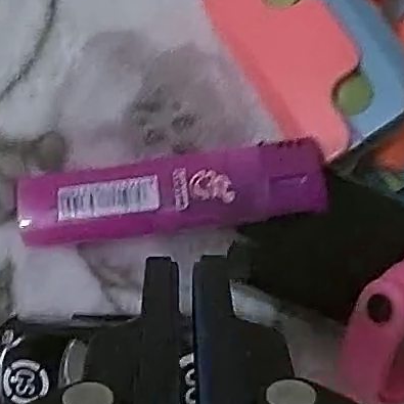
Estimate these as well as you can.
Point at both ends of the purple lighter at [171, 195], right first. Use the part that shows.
[324, 170] and [17, 217]
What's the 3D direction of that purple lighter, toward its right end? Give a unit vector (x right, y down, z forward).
(0.99, -0.15, -0.06)
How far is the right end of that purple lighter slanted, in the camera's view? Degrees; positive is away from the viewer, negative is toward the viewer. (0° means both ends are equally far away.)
-6
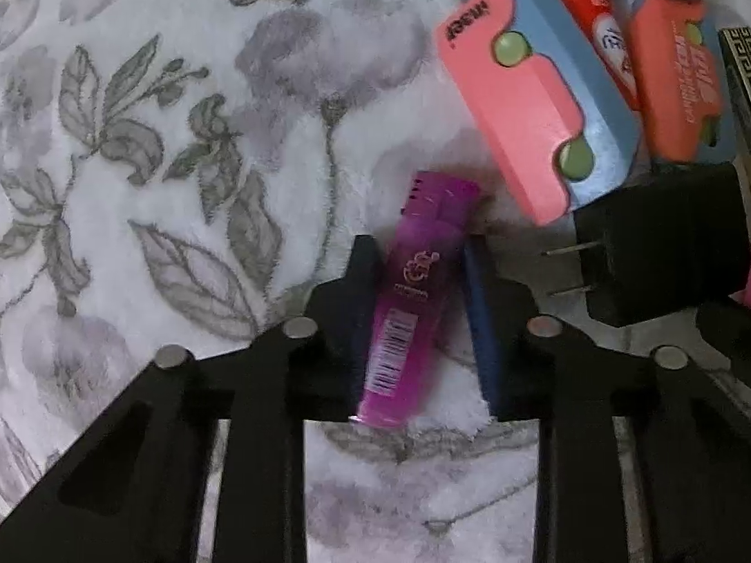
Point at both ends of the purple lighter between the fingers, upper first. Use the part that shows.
[441, 173] and [383, 428]
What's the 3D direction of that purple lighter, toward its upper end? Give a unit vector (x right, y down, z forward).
(0.22, -0.97, -0.11)
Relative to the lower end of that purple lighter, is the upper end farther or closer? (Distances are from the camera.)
closer
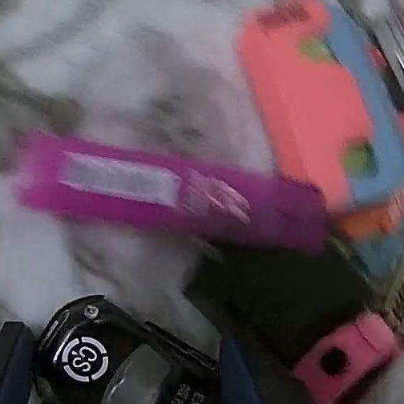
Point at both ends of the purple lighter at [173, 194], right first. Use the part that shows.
[328, 224] and [17, 165]
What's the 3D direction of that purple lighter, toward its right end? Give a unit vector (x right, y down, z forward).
(0.97, 0.18, 0.17)
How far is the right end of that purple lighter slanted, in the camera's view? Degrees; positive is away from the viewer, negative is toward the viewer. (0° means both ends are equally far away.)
7
